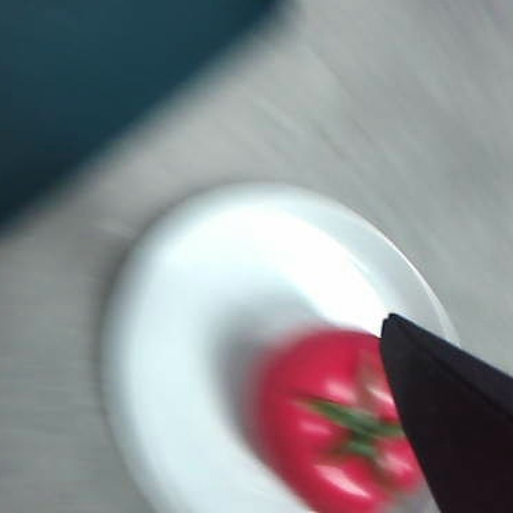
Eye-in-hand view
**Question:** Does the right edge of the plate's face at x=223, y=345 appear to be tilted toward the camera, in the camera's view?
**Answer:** no

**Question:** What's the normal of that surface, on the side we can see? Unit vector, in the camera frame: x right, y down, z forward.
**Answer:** x=0.37, y=-0.20, z=-0.91

